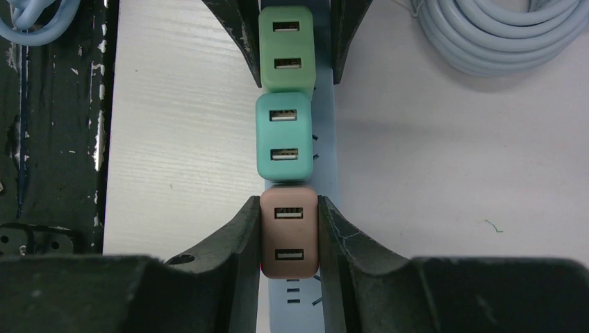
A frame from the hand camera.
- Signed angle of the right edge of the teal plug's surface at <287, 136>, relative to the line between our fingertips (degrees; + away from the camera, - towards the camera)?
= 1
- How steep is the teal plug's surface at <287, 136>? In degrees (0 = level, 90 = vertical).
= 7°
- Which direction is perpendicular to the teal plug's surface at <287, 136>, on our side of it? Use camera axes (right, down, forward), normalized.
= (0.02, -0.01, -1.00)
